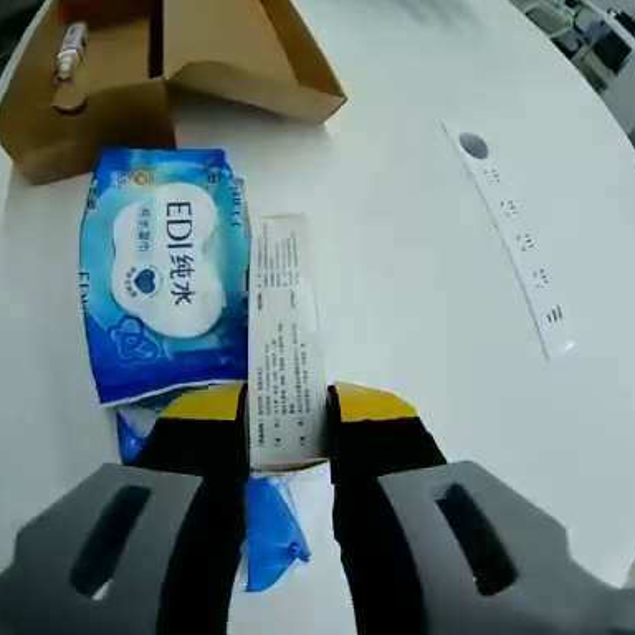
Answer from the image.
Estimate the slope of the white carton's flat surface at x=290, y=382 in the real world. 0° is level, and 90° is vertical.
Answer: 9 degrees
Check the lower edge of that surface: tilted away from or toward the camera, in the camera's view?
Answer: Toward
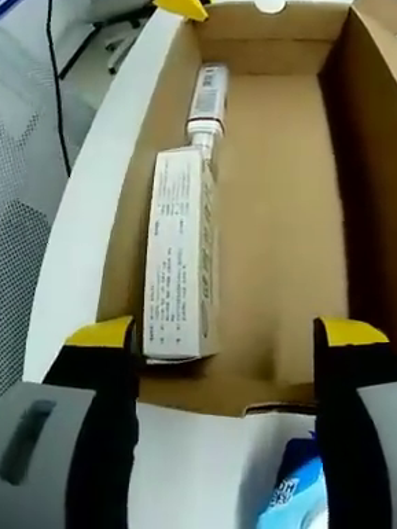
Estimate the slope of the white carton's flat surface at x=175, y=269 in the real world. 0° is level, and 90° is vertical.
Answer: 4 degrees
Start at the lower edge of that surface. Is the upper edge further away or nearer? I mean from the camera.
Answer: Further away
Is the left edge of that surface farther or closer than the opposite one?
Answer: Farther
